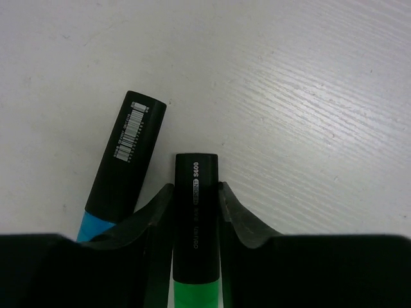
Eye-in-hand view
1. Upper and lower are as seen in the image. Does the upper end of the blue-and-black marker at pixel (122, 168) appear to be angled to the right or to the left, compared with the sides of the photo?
Right
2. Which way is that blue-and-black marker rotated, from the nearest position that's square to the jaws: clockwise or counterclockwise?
CW
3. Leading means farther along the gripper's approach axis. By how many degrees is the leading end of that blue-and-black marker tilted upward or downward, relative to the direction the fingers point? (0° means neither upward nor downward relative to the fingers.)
Up by 42 degrees
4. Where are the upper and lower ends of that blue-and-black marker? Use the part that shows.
(148, 96) and (94, 245)
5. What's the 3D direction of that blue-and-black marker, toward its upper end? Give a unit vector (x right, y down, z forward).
x=0.35, y=-0.94, z=-0.03
